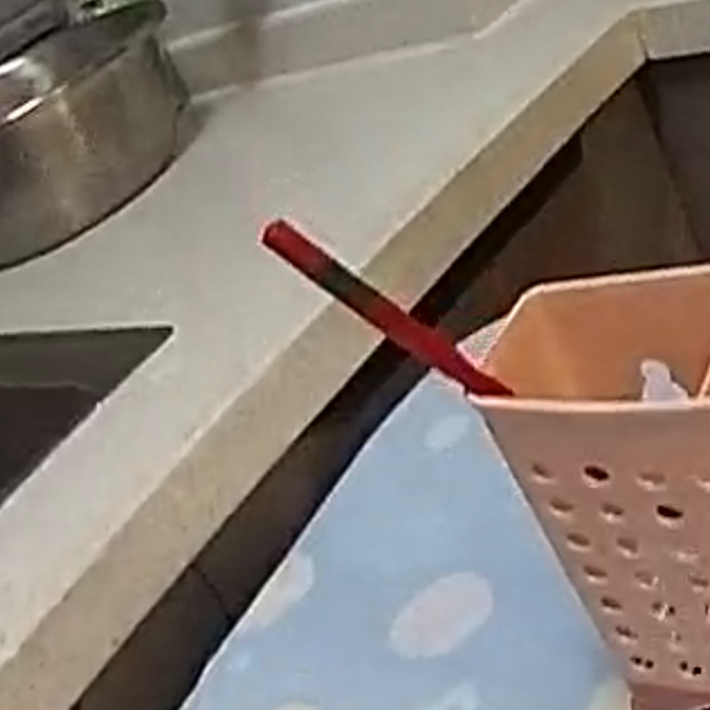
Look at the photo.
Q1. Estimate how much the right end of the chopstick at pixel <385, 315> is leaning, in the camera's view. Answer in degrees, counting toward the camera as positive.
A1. -21

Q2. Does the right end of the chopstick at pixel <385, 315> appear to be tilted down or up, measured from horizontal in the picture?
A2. down

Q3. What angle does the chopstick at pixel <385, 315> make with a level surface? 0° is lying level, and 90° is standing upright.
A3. 64 deg

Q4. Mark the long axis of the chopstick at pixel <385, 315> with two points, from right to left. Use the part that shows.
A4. <507, 401> and <265, 227>

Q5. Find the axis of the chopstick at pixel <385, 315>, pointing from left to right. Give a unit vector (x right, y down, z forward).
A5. x=0.78, y=0.52, z=0.35

